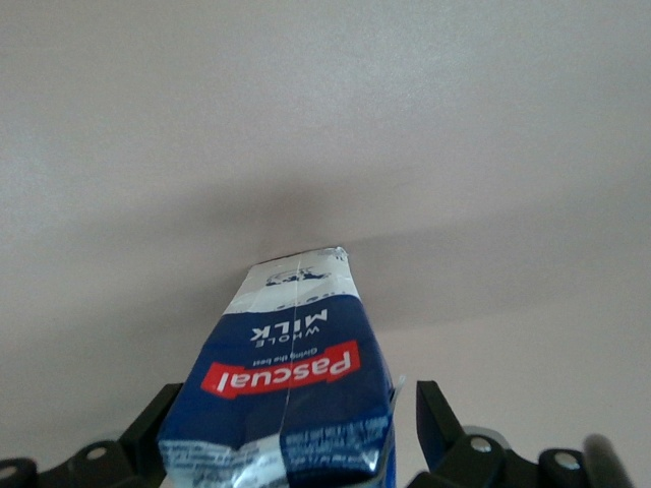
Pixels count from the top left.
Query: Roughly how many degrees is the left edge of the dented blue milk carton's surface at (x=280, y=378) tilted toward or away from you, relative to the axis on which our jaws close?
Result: 8° away from me
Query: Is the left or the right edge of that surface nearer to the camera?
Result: the right edge
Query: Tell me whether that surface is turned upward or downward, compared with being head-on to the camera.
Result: upward
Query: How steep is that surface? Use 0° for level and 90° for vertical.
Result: 88°
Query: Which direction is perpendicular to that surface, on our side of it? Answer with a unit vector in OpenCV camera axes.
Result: (-0.16, -0.96, -0.23)
